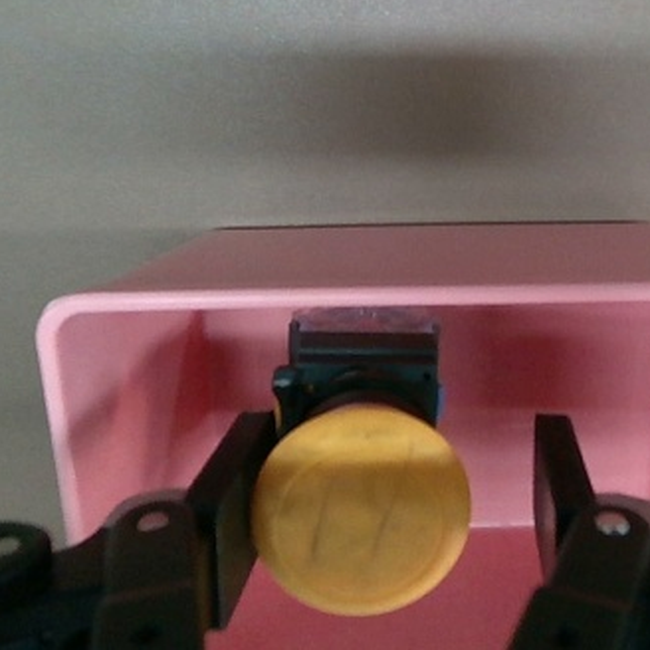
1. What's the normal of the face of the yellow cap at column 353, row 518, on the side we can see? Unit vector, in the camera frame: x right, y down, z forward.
[-0.05, 0.11, -0.99]
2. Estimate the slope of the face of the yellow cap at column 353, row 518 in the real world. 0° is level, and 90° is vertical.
16 deg
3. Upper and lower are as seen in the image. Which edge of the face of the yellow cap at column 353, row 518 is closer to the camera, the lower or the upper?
upper
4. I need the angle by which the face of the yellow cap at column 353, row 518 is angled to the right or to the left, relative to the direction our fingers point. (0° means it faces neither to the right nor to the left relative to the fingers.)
right by 7 deg
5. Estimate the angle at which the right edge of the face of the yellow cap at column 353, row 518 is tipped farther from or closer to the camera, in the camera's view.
closer by 1 deg
